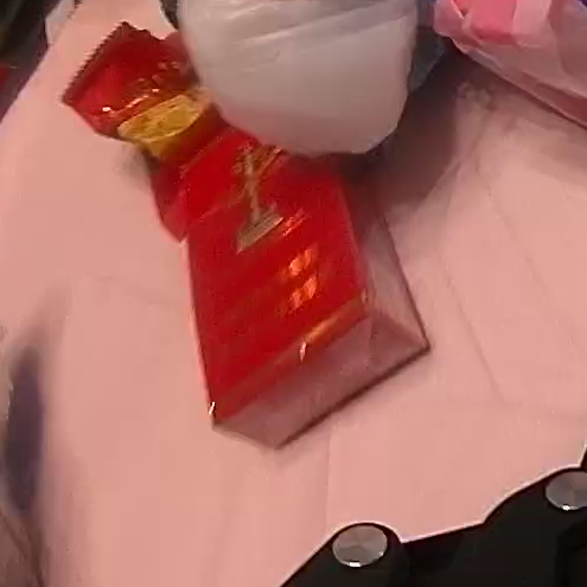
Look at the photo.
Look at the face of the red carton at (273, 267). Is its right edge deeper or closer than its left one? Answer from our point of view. closer
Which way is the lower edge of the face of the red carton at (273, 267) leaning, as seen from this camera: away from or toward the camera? toward
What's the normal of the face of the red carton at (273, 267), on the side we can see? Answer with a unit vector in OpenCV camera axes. [-0.64, -0.39, -0.66]
